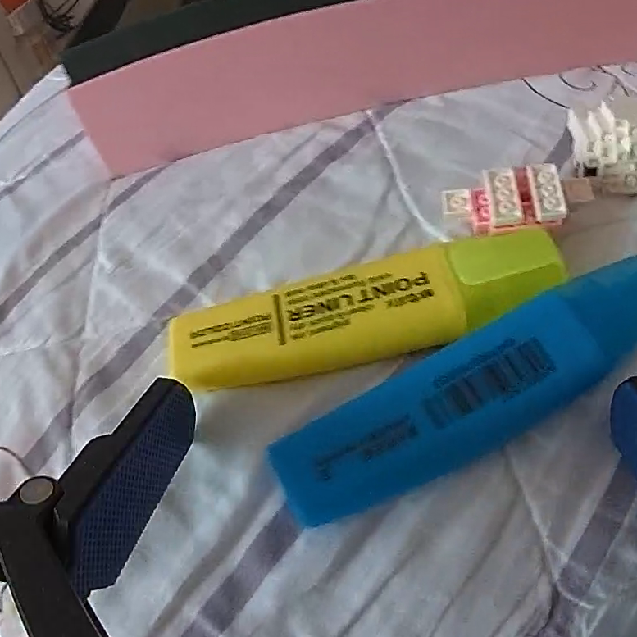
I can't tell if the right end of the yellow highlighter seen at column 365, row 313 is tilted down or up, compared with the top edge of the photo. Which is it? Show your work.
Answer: Ends: right column 561, row 255; left column 167, row 364
Result: up
